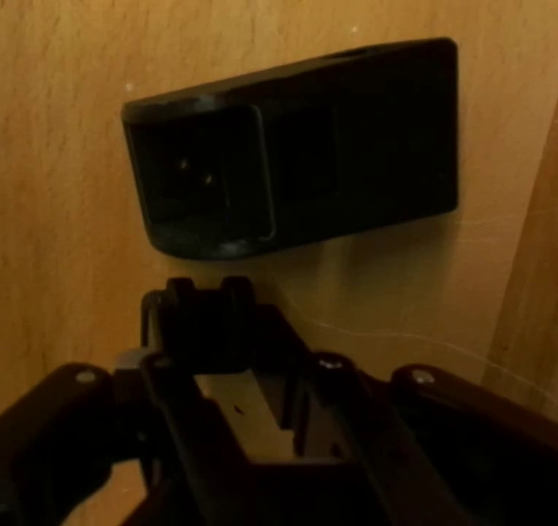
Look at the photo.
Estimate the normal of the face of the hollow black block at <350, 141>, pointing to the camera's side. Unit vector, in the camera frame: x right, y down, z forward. (0.35, 0.34, -0.87)
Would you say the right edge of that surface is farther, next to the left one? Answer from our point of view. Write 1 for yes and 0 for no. 1
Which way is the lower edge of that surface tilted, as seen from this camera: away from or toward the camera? away from the camera
